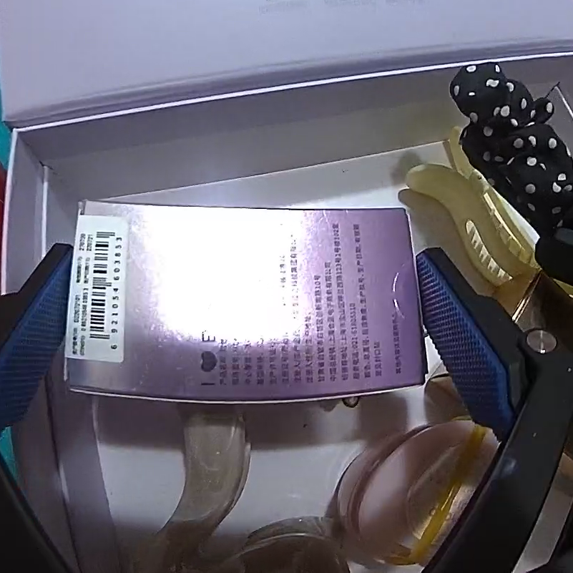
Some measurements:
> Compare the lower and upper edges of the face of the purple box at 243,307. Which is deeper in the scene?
Upper.
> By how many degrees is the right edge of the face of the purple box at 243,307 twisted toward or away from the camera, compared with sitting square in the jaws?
Away by 5°.
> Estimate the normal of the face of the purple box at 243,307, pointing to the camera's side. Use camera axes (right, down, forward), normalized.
[0.19, -0.21, -0.96]
